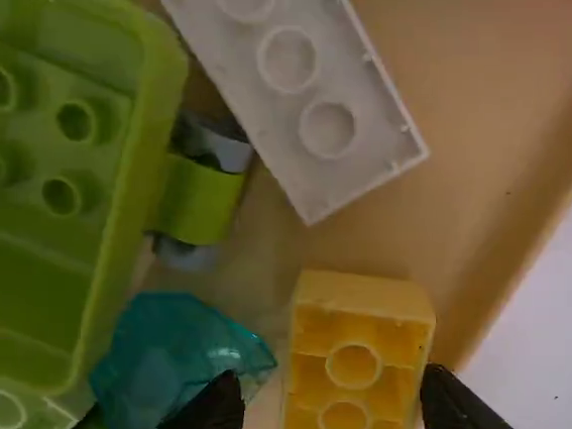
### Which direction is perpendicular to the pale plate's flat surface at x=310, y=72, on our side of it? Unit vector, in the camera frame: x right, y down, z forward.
(-0.09, 0.27, -0.96)

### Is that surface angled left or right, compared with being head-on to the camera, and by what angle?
Left by 2°.

